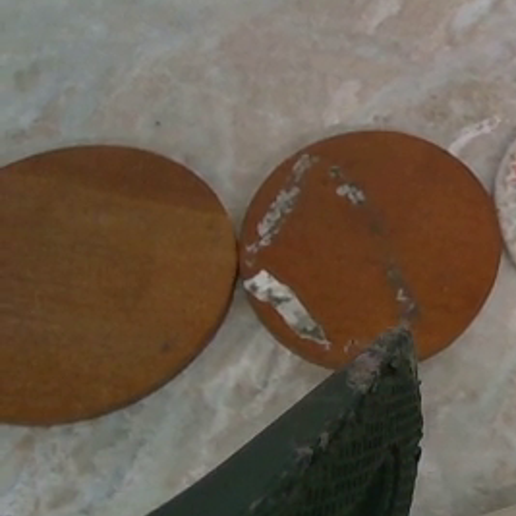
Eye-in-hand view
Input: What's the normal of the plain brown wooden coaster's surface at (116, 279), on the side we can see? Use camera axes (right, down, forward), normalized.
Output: x=-0.10, y=-0.33, z=-0.94
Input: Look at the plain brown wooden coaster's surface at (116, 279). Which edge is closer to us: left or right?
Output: right
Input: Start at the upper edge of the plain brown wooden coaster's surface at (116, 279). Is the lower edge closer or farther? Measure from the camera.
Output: closer
